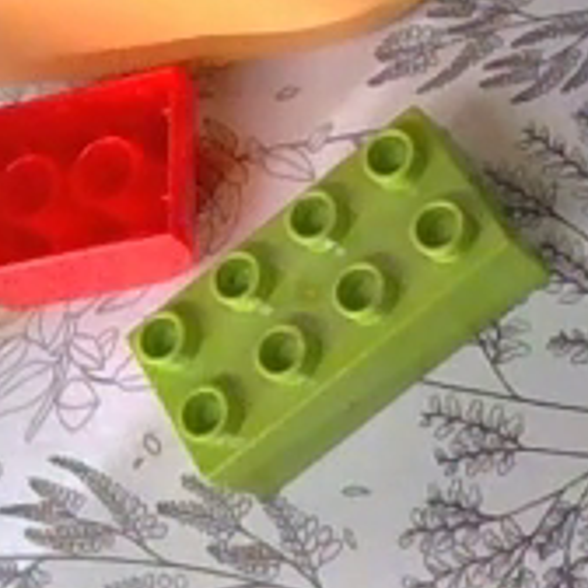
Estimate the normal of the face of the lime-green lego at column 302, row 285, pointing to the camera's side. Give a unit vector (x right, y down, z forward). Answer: x=-0.49, y=-0.27, z=-0.83
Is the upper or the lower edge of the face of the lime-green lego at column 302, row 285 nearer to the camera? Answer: lower
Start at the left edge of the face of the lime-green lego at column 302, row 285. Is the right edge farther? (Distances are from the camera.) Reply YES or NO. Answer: NO
